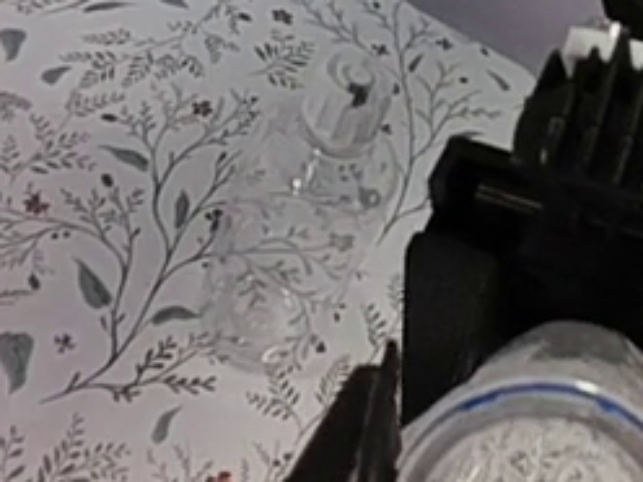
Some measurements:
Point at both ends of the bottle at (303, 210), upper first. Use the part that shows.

(368, 55) and (241, 365)

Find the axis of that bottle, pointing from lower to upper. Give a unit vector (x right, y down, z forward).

[0.27, -0.70, 0.66]

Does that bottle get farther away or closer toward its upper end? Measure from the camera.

Farther away

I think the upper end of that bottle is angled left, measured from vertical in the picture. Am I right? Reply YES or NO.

NO

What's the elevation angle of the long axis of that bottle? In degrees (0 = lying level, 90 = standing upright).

0 degrees

